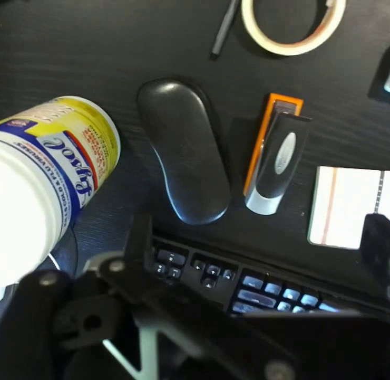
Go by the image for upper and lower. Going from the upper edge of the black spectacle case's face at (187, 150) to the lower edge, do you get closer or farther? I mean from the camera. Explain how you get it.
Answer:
Normal (right, down, forward): [-0.05, 0.36, -0.93]
Result: Farther
